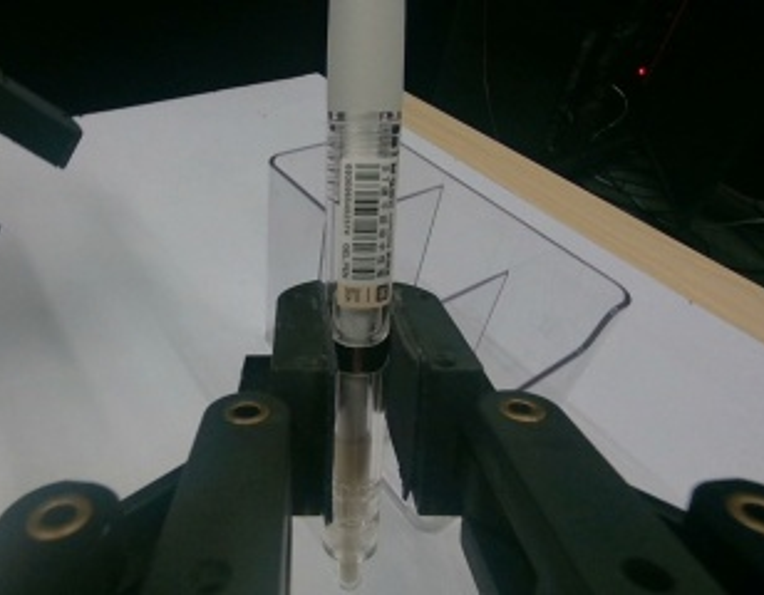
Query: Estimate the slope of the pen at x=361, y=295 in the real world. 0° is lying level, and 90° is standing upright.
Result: 70°
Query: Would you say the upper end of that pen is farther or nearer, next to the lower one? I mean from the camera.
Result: Nearer
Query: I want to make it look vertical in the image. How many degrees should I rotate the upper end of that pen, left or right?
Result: Turn it left by 1°
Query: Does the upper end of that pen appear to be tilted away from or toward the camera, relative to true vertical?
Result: Away
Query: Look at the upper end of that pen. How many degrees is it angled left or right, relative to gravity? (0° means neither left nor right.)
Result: Left by 10°
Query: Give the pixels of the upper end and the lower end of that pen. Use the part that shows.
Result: x=368, y=0 and x=354, y=589
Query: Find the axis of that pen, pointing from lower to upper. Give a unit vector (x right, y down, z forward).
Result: x=0.04, y=-0.93, z=-0.37
